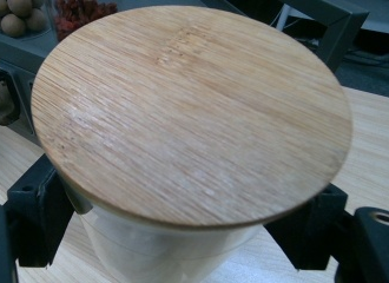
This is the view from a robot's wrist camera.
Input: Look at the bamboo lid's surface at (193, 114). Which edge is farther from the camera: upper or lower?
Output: The upper edge
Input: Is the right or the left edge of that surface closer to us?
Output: The left edge
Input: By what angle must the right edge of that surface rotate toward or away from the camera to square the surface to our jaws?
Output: Turn it 1° away from the camera
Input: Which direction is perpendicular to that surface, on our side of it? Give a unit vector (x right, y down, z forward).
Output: [0.16, -0.58, -0.80]
